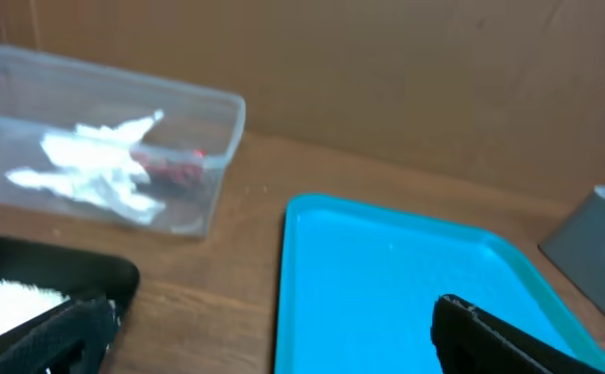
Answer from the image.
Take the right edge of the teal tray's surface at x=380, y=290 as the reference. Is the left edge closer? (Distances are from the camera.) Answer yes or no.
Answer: Yes.
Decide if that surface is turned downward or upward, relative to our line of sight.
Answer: Up.
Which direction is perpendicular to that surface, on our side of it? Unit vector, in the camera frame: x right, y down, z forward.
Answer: (0.25, -0.83, -0.51)
